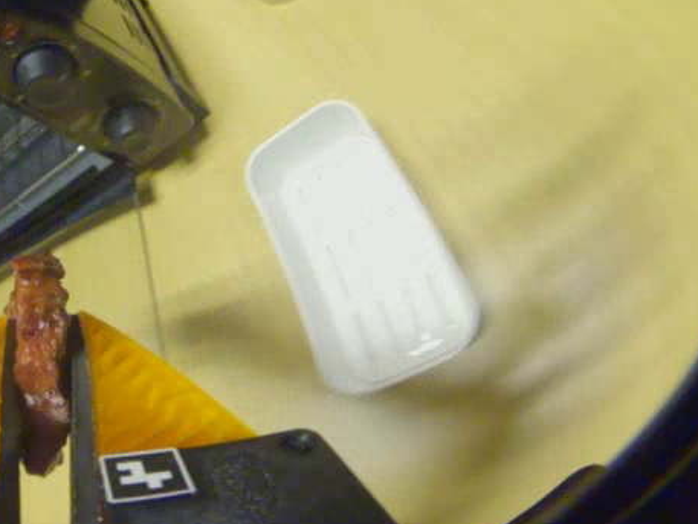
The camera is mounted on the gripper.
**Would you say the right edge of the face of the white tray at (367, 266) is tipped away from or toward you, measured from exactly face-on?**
Toward

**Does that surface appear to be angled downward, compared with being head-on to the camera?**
Nope

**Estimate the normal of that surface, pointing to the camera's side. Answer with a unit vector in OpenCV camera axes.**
[-0.31, -0.15, -0.94]

